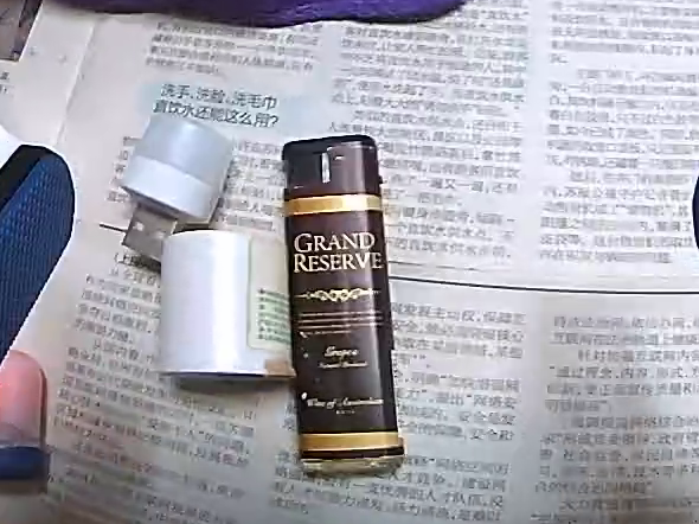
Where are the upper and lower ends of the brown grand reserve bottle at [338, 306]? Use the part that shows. [330, 137] and [349, 474]
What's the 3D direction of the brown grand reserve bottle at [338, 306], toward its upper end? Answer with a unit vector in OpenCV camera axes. x=-0.05, y=-0.98, z=0.18
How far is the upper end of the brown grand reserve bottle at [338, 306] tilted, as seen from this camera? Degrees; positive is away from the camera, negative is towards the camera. 7
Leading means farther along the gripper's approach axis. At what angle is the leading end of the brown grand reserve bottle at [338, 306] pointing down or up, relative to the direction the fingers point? up by 40°
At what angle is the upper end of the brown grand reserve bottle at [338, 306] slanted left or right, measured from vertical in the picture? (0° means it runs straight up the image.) left by 3°
